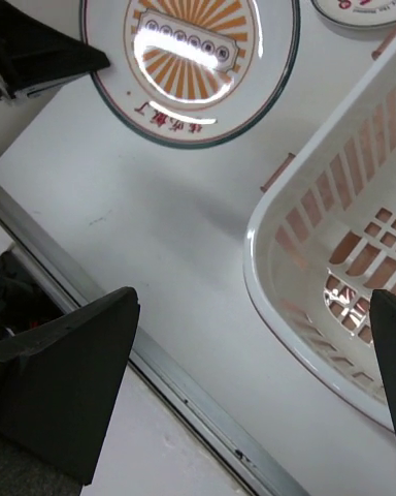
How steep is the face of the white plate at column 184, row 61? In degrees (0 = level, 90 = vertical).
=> 30°.
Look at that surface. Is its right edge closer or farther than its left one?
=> Closer.
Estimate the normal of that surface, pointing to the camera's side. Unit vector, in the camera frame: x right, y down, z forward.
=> [-0.44, 0.23, -0.87]
